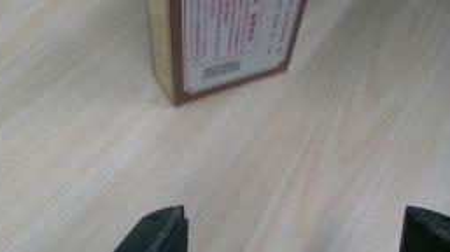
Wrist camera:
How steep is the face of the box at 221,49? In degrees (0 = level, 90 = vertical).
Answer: 86°
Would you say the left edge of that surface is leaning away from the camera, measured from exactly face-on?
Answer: No
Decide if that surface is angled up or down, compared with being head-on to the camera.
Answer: Down
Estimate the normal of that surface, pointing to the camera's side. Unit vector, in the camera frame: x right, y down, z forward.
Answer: [0.45, 0.68, -0.58]
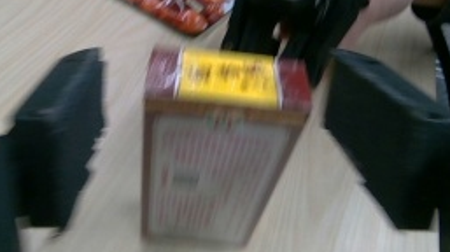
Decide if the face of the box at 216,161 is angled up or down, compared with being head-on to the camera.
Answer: Down
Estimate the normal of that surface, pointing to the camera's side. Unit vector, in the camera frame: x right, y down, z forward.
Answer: [0.01, 0.79, -0.62]
